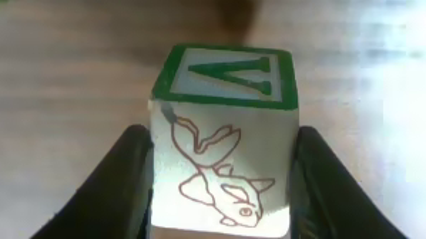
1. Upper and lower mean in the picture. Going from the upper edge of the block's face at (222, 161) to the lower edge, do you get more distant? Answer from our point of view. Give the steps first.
Normal (right, down, forward): x=-0.11, y=0.50, z=-0.86
Result: Yes
